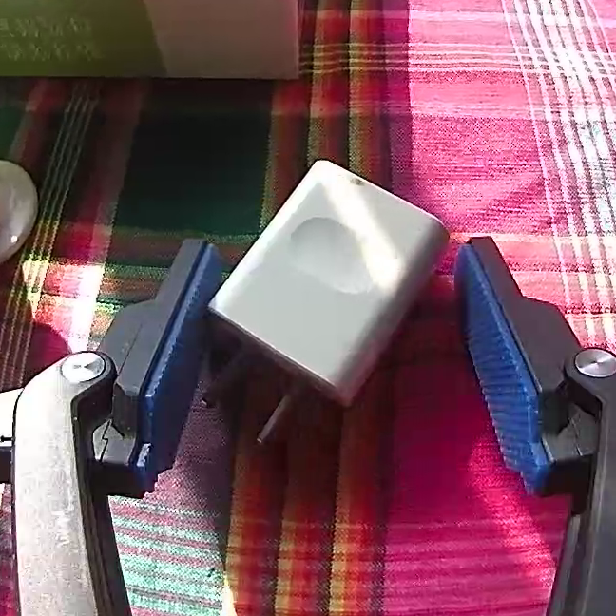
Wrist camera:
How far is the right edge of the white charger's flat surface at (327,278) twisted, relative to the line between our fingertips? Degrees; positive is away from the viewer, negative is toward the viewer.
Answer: -3
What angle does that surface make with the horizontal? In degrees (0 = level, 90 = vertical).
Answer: 2°
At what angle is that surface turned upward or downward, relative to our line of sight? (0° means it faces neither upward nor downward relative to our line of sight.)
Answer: 20° up
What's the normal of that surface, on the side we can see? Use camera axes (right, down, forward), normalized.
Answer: x=-0.09, y=-0.29, z=-0.95
